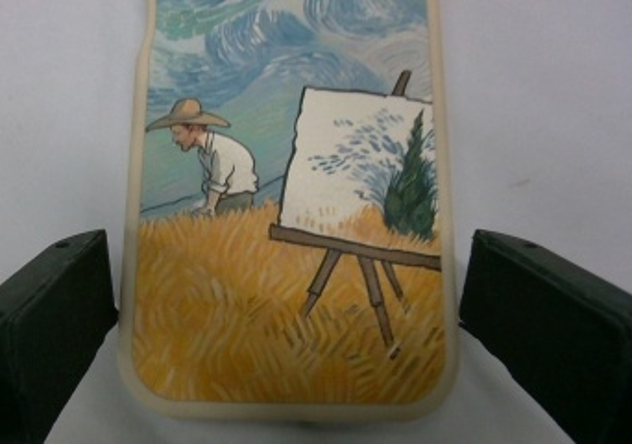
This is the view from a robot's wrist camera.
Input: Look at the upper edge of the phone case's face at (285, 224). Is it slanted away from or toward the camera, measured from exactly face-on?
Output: away from the camera
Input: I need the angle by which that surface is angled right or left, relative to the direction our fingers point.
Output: 0 deg
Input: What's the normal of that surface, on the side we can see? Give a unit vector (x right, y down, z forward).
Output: x=0.17, y=-0.15, z=-0.97
